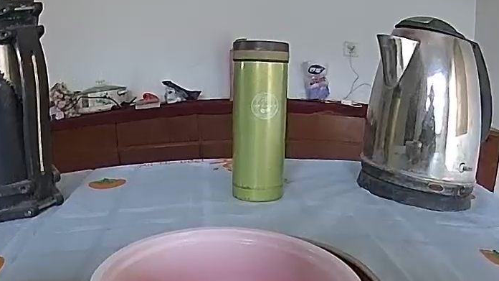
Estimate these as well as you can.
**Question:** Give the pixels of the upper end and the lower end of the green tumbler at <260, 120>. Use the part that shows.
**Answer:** <262, 40> and <257, 201>

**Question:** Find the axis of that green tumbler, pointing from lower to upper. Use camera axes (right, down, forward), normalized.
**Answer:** (0.02, -0.99, -0.13)

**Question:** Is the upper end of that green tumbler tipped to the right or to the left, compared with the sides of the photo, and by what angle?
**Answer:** 2 degrees to the right

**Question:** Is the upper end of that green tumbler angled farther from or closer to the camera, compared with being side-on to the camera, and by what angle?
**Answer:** 5 degrees closer to the camera

